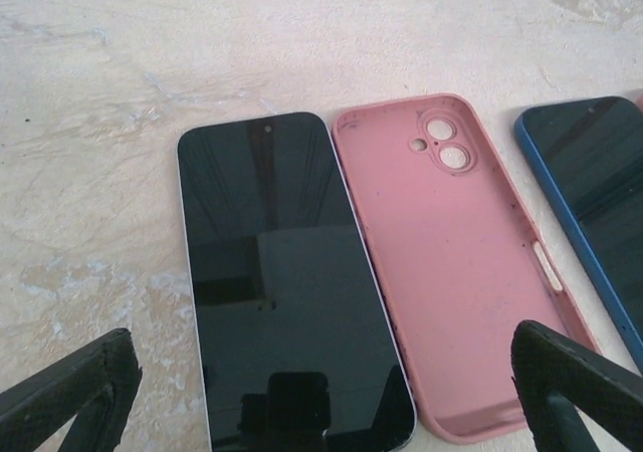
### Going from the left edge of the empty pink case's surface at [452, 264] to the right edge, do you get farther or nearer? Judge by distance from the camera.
farther

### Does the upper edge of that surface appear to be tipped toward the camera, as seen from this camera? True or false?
false

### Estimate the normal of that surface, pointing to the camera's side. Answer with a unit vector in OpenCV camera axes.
[0.10, -0.43, -0.90]

